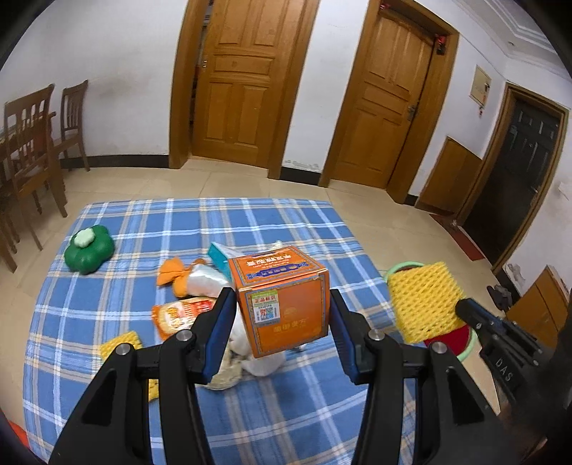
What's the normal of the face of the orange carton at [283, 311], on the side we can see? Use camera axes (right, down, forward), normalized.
(0.29, 0.17, -0.94)
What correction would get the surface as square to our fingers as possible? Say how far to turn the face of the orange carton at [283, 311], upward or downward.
turn it downward by 4 degrees
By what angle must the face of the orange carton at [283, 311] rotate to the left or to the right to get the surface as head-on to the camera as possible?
turn it to the left by 18 degrees
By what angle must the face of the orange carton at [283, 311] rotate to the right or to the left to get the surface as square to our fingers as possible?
turn it to the left by 15 degrees
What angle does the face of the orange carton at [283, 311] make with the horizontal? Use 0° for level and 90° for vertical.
61 degrees
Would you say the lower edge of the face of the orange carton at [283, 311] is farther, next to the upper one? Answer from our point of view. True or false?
true
